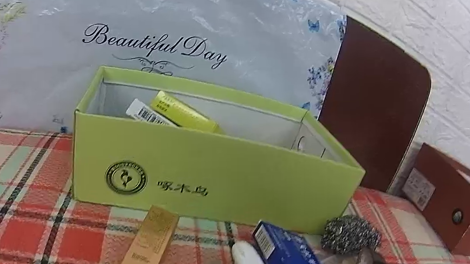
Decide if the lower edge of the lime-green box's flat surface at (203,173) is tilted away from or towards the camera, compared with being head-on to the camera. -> Away.
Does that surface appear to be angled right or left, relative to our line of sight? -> Right.
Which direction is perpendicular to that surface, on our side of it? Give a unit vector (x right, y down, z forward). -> (0.21, 0.45, -0.87)
